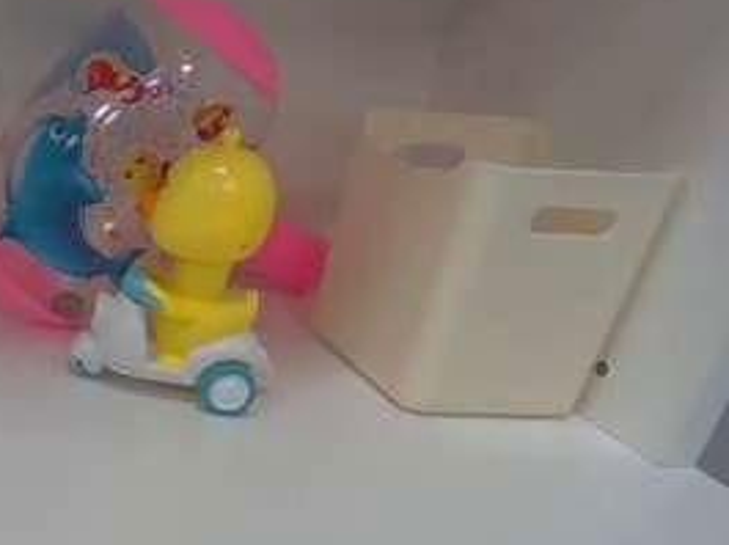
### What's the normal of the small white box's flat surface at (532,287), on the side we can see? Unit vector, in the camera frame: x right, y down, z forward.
[0.45, 0.36, -0.82]

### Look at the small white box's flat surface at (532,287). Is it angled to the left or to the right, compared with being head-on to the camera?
Right.

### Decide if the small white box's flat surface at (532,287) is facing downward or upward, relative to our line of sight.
Down.

